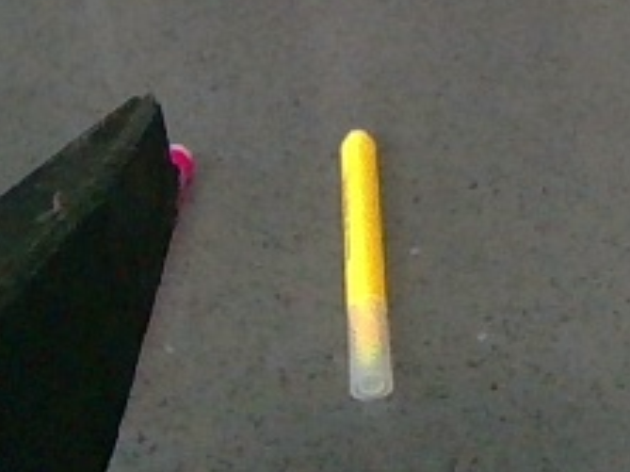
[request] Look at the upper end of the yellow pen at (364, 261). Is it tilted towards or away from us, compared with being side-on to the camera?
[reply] away from us
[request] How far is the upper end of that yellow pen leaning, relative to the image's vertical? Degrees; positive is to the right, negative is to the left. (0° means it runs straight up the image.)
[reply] -3
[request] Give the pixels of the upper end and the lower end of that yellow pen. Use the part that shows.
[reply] (357, 131) and (372, 399)
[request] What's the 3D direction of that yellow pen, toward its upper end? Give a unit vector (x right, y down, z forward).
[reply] [-0.02, -0.75, 0.66]
